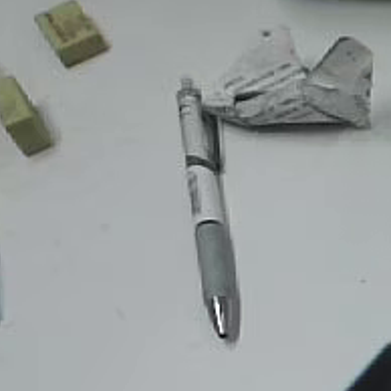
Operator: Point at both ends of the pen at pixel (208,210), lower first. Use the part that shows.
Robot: (227,340) and (189,79)
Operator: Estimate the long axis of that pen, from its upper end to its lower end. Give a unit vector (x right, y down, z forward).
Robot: x=0.09, y=0.71, z=-0.70
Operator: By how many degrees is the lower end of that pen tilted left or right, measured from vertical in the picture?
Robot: Right by 8°.
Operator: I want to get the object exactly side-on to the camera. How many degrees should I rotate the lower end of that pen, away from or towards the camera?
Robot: Turn it away from the camera by 44°.
